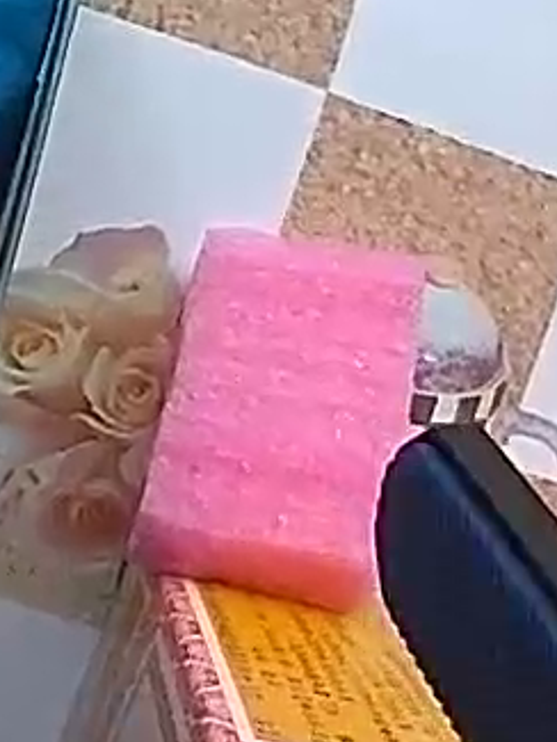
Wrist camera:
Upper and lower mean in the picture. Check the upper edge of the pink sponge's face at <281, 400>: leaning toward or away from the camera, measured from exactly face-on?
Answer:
away from the camera
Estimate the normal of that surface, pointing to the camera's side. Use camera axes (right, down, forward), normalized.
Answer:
(0.15, -0.53, -0.84)
